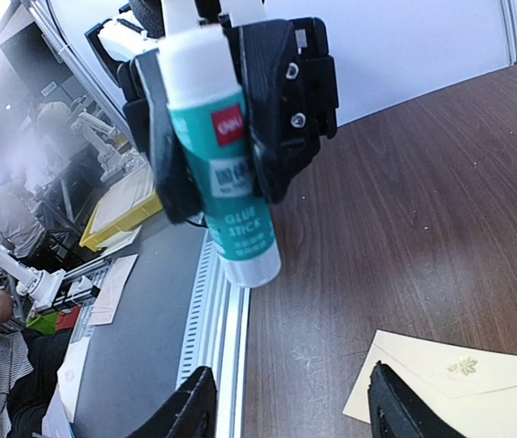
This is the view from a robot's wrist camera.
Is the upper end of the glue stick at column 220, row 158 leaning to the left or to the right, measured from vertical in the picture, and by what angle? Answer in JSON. {"direction": "left", "degrees": 15}
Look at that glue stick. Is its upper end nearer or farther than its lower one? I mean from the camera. Nearer.
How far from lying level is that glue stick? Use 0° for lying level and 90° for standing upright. 69°.
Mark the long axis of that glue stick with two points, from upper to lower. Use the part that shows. column 190, row 29 and column 257, row 286
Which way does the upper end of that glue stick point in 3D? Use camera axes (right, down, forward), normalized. (-0.20, -0.83, -0.51)
